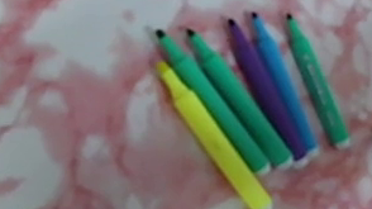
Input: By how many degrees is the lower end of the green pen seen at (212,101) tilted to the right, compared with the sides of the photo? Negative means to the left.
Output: 37
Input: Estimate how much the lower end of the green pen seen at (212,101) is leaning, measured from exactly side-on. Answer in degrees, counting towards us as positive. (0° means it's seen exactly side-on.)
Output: -9
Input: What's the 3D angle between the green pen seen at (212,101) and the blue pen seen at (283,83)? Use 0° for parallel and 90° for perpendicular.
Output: 20°.
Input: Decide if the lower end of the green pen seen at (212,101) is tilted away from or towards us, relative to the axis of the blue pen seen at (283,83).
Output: Away.
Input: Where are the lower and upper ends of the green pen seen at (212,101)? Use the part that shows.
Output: (266,172) and (158,30)
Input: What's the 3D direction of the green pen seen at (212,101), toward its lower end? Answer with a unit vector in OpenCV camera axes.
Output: [0.61, 0.78, 0.13]
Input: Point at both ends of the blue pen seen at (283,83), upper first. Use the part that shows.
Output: (252,13) and (315,153)
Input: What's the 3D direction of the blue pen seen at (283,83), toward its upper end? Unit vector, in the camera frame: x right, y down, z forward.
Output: [-0.40, -0.91, 0.11]
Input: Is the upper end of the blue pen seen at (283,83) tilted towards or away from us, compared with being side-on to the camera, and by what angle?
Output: Away by 4°.
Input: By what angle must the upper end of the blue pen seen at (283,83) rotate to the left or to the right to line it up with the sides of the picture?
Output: Turn it right by 24°.
